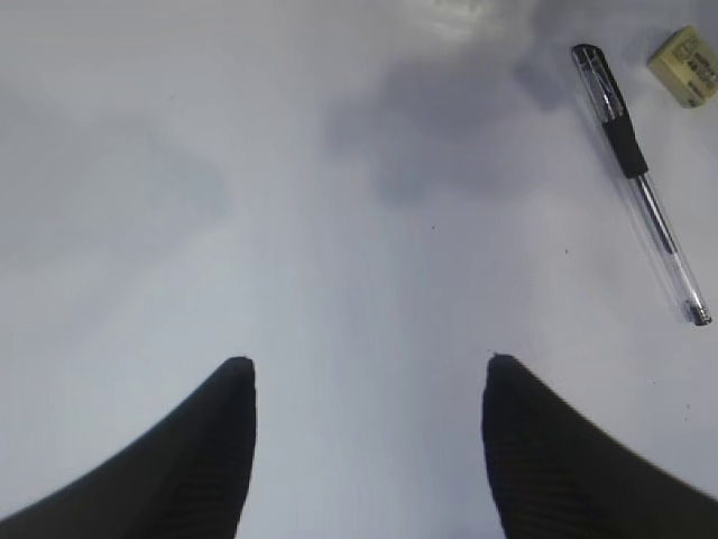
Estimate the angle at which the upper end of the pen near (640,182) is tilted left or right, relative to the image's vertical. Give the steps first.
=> Ends: upper (582,42); lower (701,326)
Result: Left by 23°
